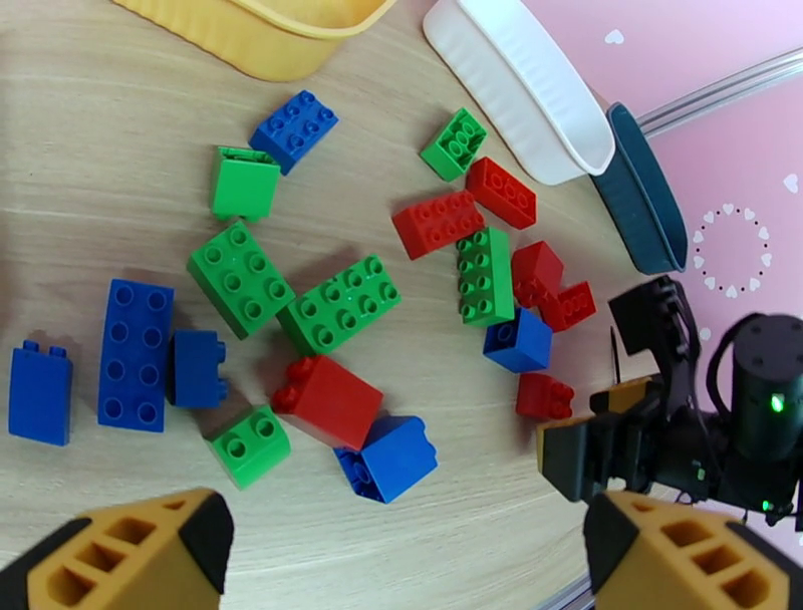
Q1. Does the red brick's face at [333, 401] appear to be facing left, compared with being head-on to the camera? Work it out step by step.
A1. Normal (right, down, forward): [0.55, -0.24, -0.80]
Result: No.

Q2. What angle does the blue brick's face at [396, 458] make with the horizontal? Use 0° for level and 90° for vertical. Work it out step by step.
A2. Normal (right, down, forward): [0.58, -0.21, -0.78]
Up: [0.57, -0.22, -0.79]
Result: 1°.

